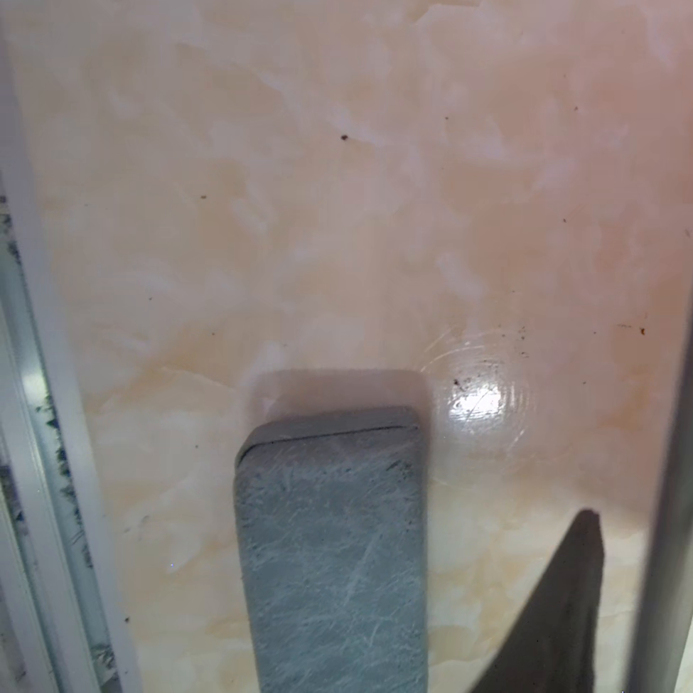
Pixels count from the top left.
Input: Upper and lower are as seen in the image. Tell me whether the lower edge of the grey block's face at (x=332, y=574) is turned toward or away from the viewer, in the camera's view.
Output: Away.
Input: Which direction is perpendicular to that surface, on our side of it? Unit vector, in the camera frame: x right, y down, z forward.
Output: [-0.16, 0.43, -0.89]
